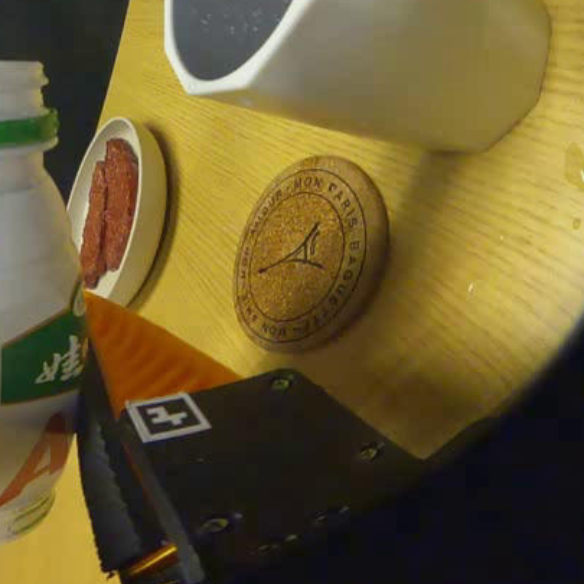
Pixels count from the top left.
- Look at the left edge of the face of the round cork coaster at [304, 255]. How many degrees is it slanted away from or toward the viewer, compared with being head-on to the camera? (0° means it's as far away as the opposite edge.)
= 52° away from the viewer
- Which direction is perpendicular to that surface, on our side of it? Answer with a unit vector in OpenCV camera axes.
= (-0.80, -0.06, -0.60)
